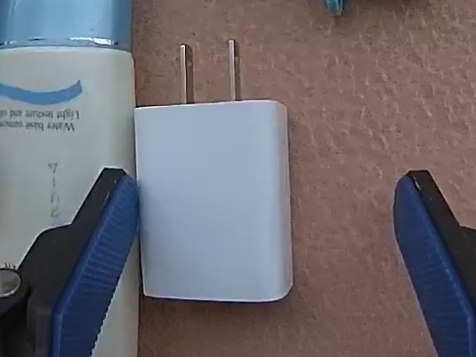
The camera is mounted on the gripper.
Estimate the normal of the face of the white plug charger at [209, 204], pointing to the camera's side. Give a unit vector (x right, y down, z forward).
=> [-0.24, 0.02, -0.97]
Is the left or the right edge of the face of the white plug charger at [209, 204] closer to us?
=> Right.
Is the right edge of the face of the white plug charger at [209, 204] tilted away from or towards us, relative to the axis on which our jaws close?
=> Towards.
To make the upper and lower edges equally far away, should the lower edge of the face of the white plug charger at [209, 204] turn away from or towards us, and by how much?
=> Turn it towards us by 4 degrees.
